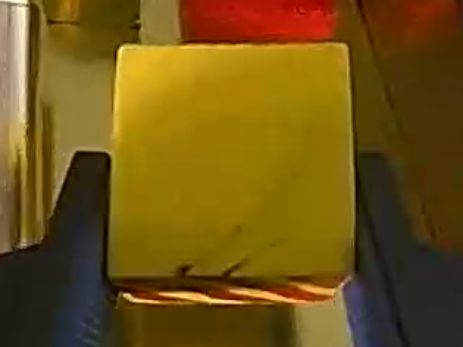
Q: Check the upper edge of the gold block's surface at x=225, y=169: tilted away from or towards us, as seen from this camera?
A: Away from us
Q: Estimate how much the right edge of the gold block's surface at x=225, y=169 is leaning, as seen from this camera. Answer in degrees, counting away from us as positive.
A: 0
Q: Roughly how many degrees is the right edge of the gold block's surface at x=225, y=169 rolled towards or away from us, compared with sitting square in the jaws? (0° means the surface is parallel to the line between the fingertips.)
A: 1 degree towards us
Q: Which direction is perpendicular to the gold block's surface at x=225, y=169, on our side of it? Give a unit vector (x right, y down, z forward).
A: [0.01, -0.18, -0.98]
